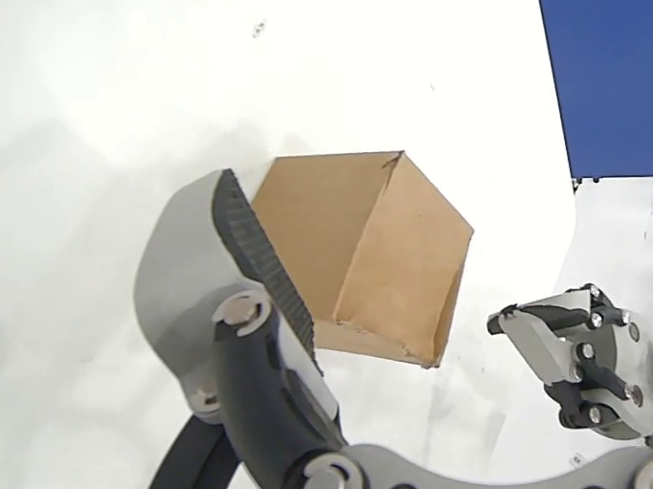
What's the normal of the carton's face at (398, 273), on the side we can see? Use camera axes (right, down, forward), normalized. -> x=0.66, y=0.06, z=-0.75
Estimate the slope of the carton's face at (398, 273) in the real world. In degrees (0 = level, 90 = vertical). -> 4°
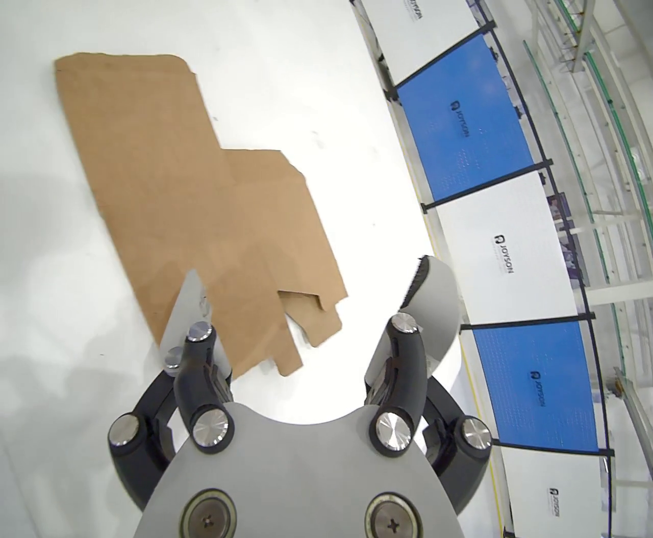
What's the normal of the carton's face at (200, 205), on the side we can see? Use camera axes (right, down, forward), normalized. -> x=0.73, y=-0.22, z=-0.64
